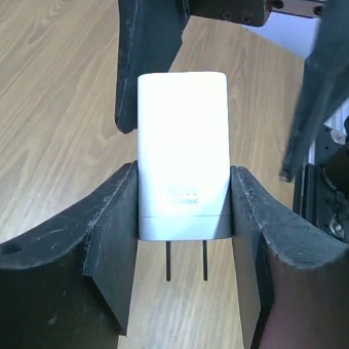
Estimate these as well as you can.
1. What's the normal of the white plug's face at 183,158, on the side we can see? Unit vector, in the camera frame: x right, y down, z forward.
(-0.05, -0.05, -1.00)
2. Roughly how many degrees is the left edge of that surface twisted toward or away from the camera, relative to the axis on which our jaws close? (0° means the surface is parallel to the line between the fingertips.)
1 degree toward.
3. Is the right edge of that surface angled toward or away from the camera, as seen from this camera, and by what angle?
2 degrees toward.
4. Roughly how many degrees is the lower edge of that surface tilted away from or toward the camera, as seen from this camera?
5 degrees toward.
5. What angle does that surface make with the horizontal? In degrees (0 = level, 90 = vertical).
37 degrees.
